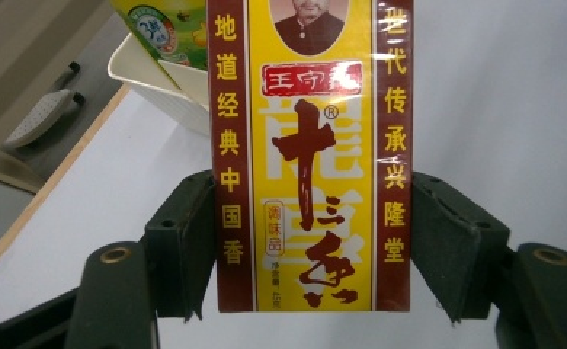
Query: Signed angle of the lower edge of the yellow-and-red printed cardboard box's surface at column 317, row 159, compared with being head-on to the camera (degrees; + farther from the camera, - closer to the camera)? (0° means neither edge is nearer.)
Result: 2
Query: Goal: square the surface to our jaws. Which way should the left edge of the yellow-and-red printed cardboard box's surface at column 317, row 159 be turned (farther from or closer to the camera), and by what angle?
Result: Turn it closer to the camera by 3 degrees
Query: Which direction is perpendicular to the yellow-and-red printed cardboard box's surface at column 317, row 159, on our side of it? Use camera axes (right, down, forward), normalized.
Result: x=-0.03, y=0.08, z=-1.00
